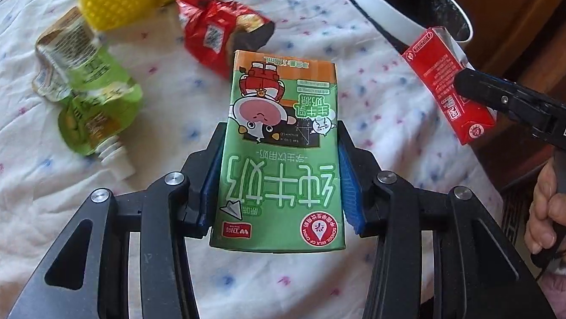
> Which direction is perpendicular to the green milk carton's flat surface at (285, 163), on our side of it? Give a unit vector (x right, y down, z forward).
[0.14, -0.28, -0.95]
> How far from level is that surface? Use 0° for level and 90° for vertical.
6°
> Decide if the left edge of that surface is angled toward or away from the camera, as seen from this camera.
toward
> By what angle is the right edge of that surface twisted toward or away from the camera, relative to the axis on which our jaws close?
7° away
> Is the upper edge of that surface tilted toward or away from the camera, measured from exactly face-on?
away
